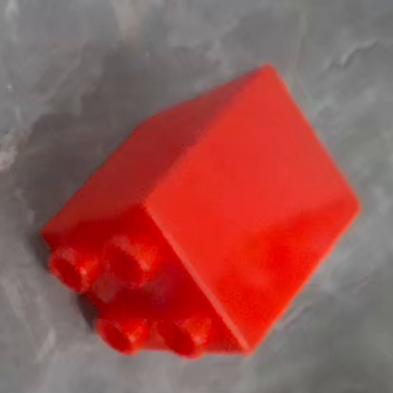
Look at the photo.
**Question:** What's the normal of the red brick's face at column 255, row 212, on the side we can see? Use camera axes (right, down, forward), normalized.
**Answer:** [0.68, -0.18, -0.71]

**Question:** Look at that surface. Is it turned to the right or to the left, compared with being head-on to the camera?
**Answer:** Right.

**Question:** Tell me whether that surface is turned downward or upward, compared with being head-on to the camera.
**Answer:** Up.

